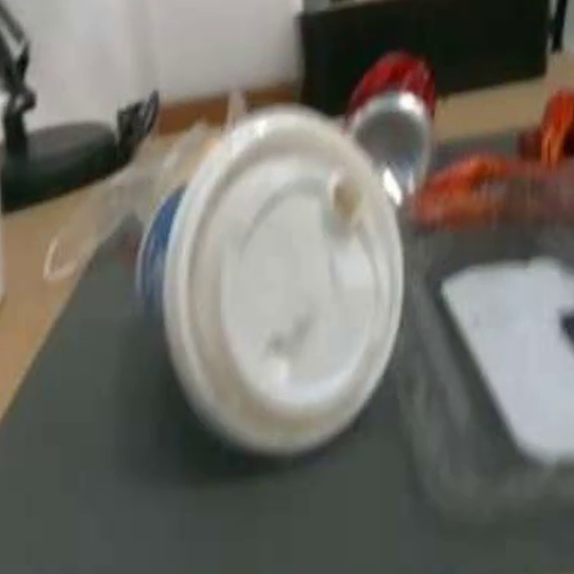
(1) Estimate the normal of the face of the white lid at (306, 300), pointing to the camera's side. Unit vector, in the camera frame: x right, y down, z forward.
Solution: (0.40, 0.04, -0.92)
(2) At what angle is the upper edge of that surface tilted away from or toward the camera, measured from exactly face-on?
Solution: toward the camera by 4°
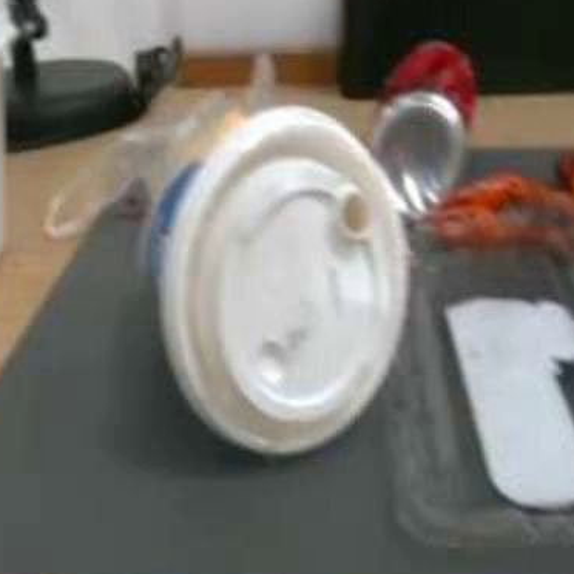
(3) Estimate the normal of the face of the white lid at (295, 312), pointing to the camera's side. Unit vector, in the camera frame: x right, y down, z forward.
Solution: (0.36, 0.12, -0.92)
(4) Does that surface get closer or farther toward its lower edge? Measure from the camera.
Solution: farther
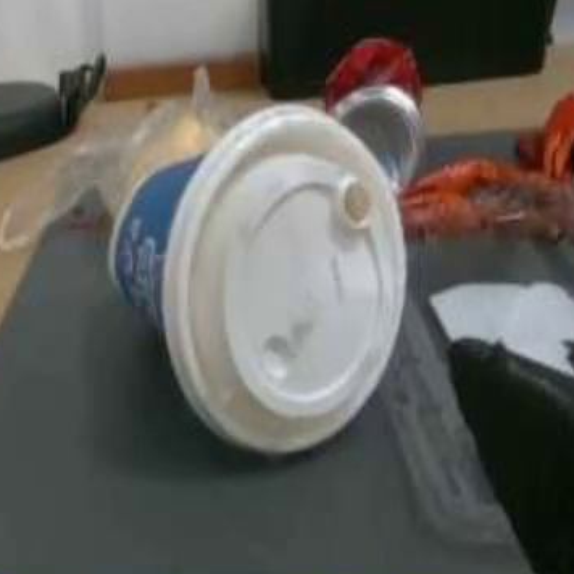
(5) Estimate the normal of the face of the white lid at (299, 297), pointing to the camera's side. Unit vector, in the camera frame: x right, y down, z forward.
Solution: (0.49, 0.08, -0.87)
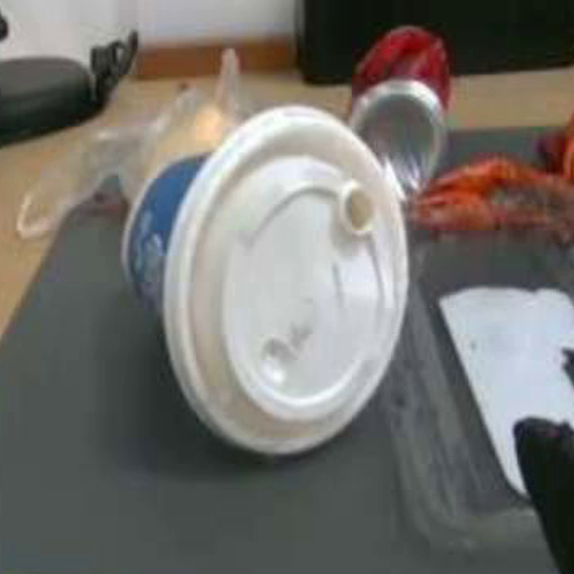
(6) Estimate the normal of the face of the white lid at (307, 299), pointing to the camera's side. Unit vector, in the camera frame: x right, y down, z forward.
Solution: (0.43, 0.12, -0.89)
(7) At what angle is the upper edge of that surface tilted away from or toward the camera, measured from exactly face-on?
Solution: toward the camera by 8°
